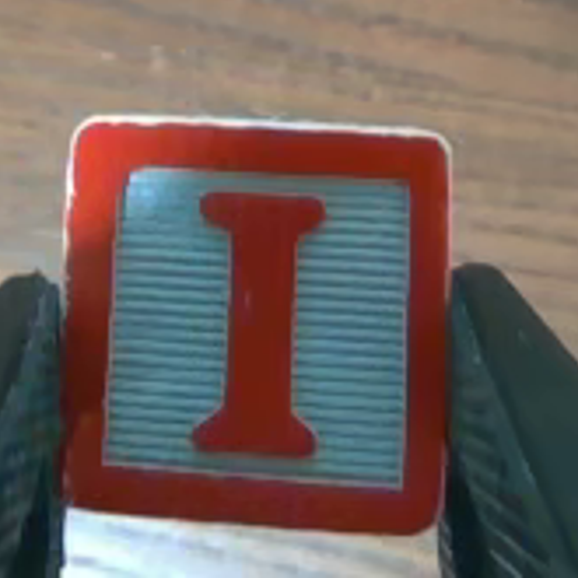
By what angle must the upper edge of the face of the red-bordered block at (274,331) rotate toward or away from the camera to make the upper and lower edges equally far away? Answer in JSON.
{"turn": "away", "degrees": 7}
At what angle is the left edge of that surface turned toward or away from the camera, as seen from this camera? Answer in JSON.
{"direction": "away", "degrees": 5}
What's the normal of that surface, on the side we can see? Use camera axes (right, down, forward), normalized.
(-0.07, 0.09, -0.99)
